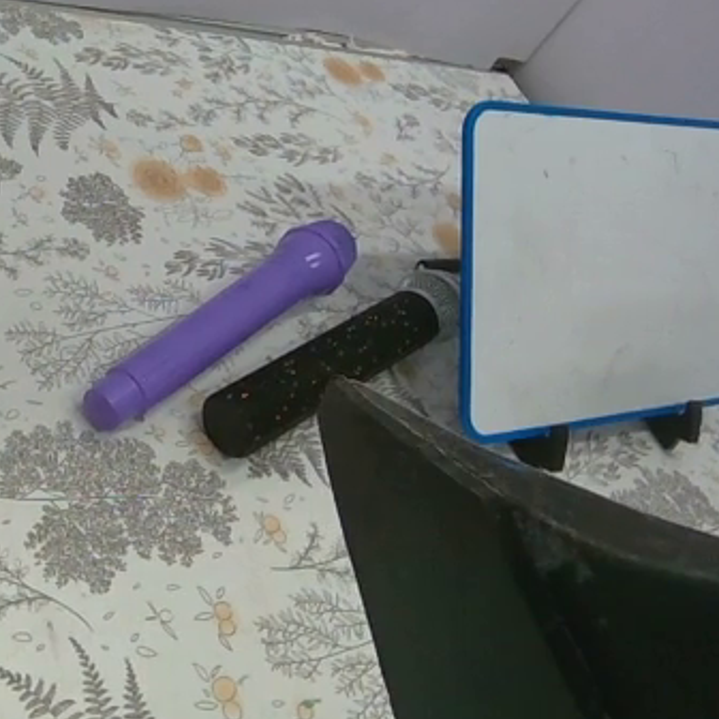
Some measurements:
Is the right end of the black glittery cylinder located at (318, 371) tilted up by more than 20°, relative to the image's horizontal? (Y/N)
Y
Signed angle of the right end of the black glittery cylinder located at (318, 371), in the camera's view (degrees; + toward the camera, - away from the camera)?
-47
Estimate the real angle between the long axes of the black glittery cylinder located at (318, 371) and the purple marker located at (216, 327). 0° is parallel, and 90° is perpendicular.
7°
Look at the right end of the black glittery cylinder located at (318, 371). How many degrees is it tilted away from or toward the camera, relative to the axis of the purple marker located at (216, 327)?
away by 1°
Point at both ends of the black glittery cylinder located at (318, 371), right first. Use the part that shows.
(431, 301) and (209, 437)
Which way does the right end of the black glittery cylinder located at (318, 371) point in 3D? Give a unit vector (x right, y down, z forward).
[0.55, -0.36, 0.75]
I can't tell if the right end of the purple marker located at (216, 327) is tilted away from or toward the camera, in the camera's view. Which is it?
away
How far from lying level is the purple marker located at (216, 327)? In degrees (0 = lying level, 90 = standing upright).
3°
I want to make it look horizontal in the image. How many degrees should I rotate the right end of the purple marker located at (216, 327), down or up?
turn it down by 36°
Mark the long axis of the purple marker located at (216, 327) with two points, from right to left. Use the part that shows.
(349, 232) and (87, 420)
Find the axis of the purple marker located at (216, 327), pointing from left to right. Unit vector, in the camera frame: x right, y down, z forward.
[0.50, -0.47, 0.73]
